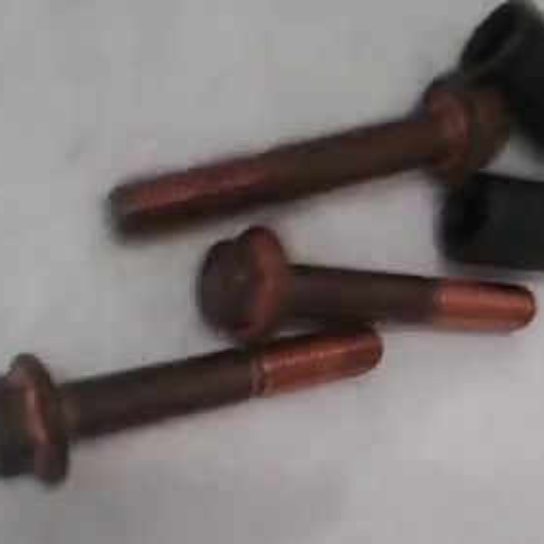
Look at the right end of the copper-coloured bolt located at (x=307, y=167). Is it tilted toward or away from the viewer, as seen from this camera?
Away
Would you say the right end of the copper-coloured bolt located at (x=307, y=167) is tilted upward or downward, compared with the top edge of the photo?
Up
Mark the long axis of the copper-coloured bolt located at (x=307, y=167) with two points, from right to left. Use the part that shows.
(x=508, y=116) and (x=112, y=216)
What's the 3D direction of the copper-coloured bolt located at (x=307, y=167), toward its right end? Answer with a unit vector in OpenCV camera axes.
[0.89, -0.26, 0.37]
